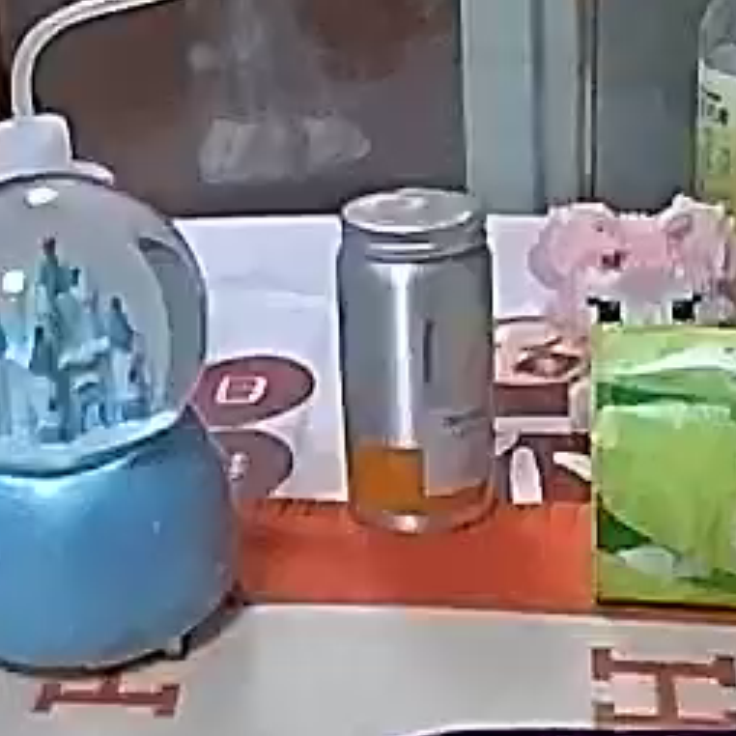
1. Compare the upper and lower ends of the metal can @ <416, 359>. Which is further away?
the lower end
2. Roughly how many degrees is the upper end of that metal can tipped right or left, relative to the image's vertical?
1° left
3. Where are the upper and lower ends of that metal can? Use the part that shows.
<413, 190> and <419, 529>
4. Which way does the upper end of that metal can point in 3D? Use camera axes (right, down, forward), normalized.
[-0.03, -0.94, -0.33]
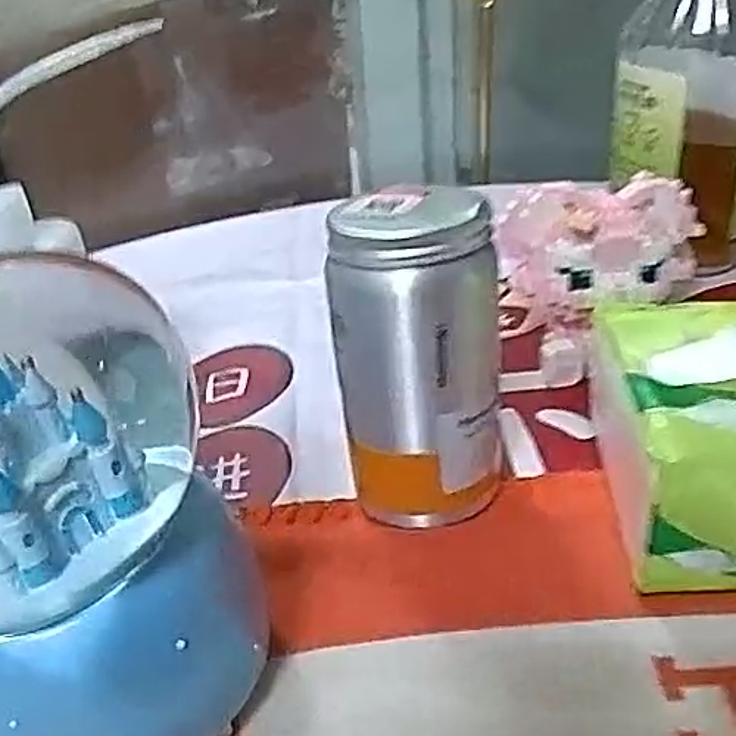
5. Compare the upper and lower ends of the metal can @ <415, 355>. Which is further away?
the lower end
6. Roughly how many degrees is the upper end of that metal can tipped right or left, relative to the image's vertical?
5° left
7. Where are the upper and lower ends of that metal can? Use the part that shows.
<402, 187> and <431, 526>
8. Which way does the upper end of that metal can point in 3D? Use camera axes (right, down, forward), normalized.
[-0.13, -0.90, -0.42]
